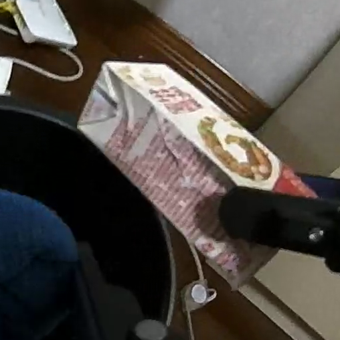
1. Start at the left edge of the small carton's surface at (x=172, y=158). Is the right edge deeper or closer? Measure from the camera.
closer
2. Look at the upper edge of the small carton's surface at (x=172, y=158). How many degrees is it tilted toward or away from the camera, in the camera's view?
7 degrees toward
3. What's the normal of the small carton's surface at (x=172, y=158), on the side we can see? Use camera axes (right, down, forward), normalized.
(-0.52, 0.12, -0.85)
